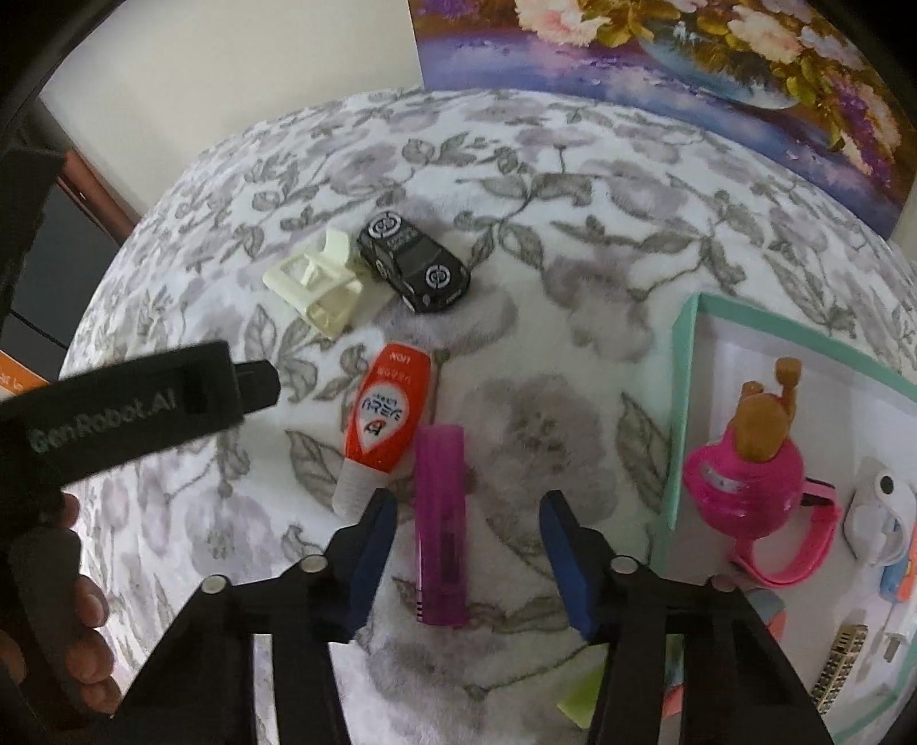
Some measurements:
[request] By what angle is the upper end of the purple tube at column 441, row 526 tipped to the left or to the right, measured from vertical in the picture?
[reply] 0 deg
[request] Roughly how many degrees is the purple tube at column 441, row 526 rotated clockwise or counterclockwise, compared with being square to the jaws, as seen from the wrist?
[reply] 1 deg CCW
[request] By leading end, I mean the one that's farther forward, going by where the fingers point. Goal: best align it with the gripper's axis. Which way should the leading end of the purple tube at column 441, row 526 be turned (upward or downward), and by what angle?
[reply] turn it 57 deg down
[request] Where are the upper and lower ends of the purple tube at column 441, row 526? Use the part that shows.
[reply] column 441, row 424 and column 442, row 626
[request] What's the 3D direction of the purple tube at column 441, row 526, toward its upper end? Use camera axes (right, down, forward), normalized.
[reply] (-0.01, -0.92, 0.39)
